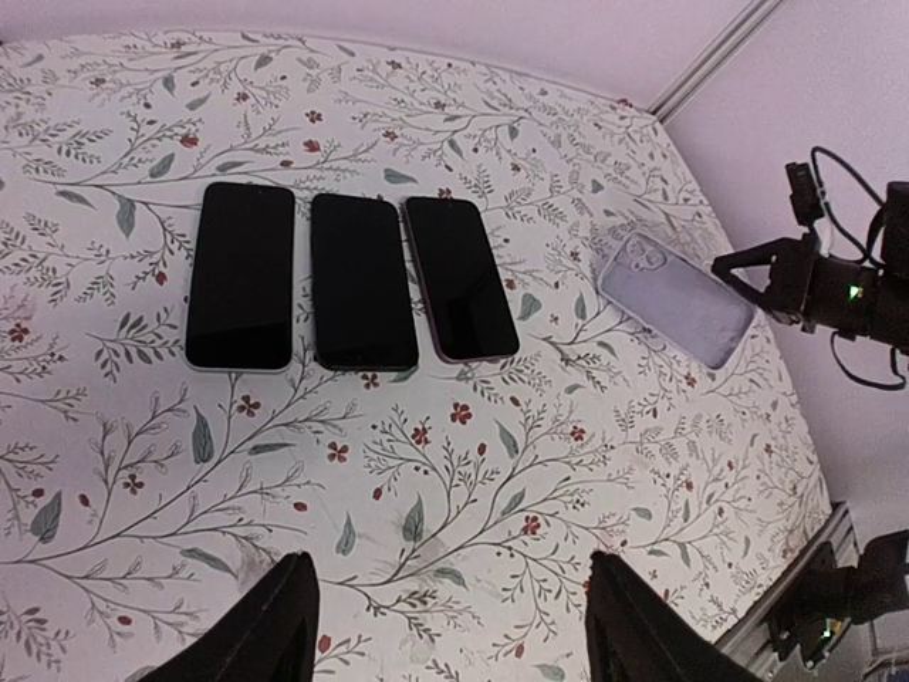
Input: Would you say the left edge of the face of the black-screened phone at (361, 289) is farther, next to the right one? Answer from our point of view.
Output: no
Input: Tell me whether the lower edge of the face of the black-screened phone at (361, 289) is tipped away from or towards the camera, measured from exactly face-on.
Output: towards
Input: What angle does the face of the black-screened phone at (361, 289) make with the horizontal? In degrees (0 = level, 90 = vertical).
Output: 1 degree
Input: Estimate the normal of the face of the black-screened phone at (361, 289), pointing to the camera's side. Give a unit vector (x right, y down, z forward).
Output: x=0.44, y=-0.40, z=-0.80
